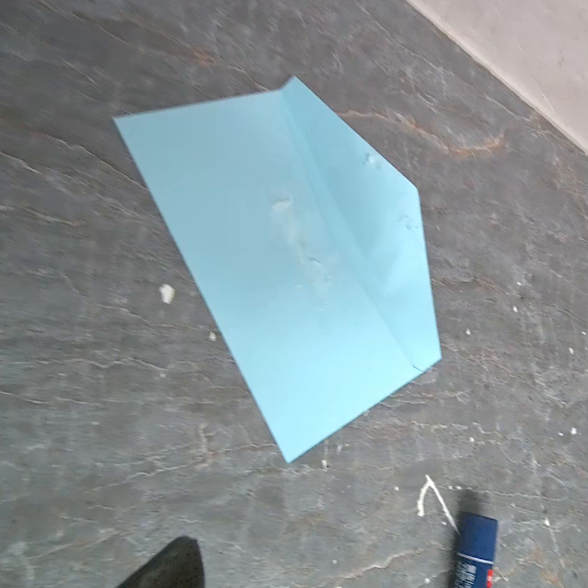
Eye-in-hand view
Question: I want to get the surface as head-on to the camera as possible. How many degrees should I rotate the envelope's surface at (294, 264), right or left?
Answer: Turn it left by 12°

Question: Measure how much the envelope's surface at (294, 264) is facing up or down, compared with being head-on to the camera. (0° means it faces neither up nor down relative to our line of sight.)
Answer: Up by 20°

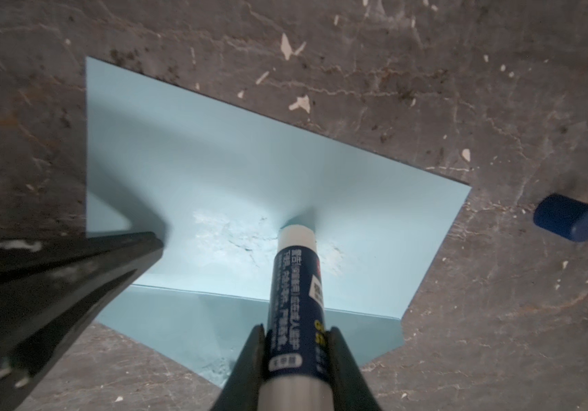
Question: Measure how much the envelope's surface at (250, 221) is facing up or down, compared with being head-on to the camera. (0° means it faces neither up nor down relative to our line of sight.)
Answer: Down by 25°

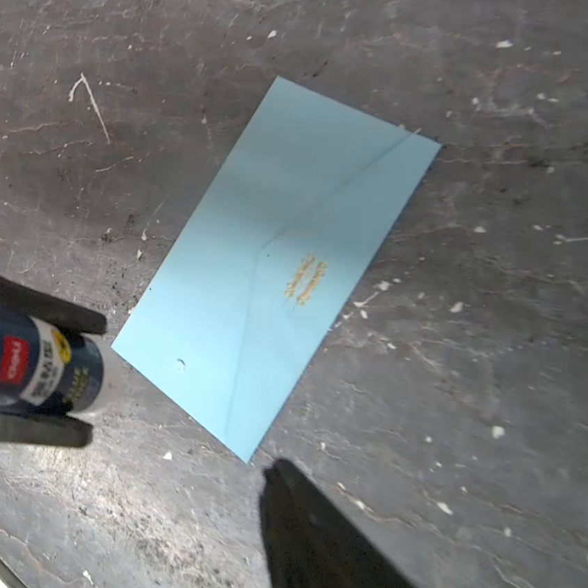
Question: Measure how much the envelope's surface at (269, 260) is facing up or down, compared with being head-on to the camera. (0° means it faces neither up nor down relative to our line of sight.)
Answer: Up by 11°

